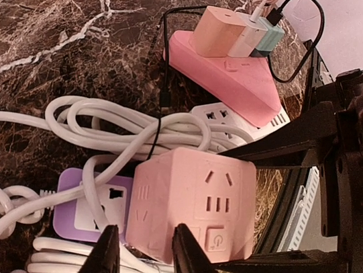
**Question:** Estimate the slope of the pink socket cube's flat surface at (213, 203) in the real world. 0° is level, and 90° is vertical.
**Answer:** 8 deg.

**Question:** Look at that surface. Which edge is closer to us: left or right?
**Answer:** Left.

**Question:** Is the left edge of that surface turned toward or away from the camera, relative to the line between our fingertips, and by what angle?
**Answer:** 23 deg toward.

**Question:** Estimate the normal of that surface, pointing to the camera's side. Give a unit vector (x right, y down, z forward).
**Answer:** x=0.50, y=-0.26, z=-0.82

